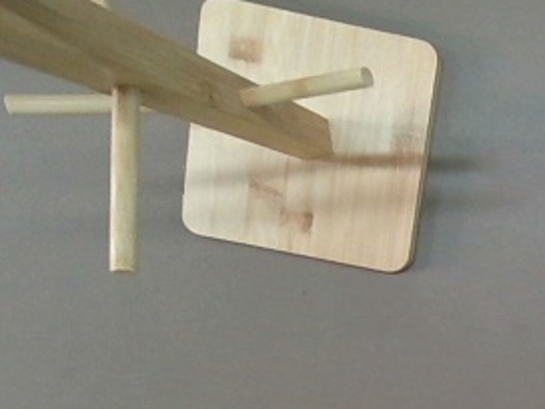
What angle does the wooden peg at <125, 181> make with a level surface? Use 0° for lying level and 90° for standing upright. 18°
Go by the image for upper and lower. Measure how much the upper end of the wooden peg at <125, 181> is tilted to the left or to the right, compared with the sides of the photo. right by 2°
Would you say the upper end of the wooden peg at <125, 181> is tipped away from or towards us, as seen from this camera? away
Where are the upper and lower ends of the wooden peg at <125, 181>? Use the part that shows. <127, 85> and <122, 272>
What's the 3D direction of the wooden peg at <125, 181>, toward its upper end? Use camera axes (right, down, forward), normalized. [0.05, -0.93, 0.37]
